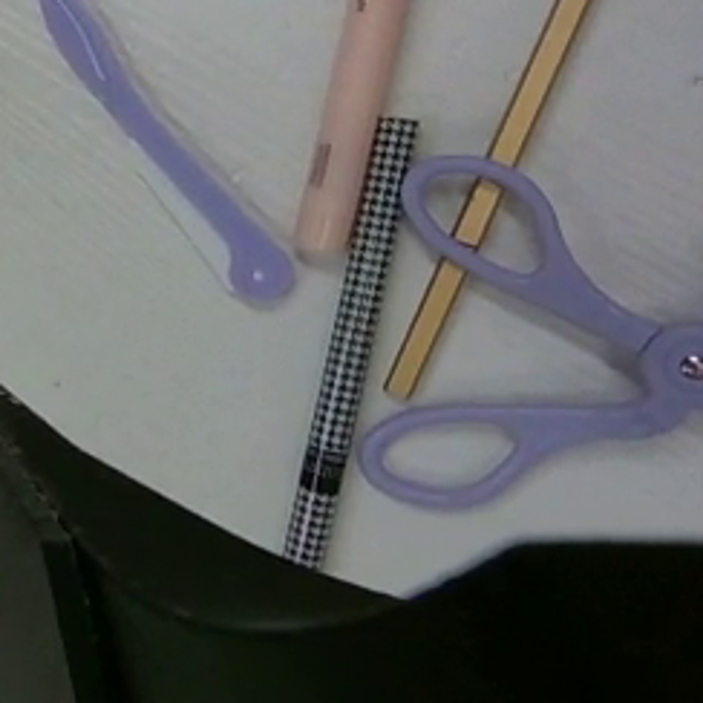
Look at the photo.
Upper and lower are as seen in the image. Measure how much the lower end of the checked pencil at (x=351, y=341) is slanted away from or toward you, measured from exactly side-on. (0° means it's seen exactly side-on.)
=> Away by 6 degrees.
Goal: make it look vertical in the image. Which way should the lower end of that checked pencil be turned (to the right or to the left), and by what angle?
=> Turn it right by 13 degrees.
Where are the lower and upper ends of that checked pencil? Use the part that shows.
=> (x=300, y=564) and (x=400, y=118)
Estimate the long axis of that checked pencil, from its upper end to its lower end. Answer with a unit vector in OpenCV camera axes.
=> [-0.22, 0.97, 0.10]
